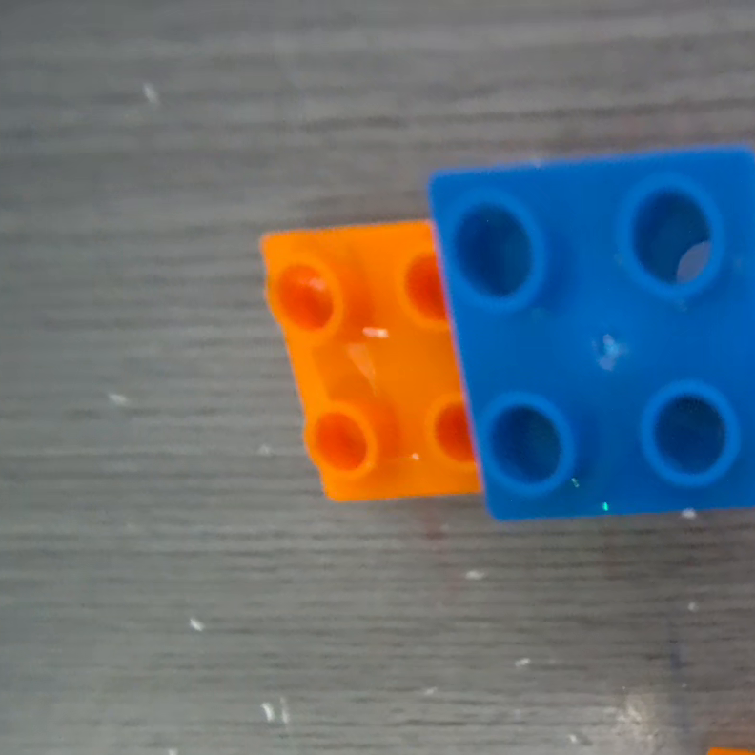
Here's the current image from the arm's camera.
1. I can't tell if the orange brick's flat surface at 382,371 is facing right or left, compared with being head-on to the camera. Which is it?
left
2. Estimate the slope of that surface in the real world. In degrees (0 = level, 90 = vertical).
5 deg
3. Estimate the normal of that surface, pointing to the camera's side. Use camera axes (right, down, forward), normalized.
[-0.48, 0.06, -0.87]
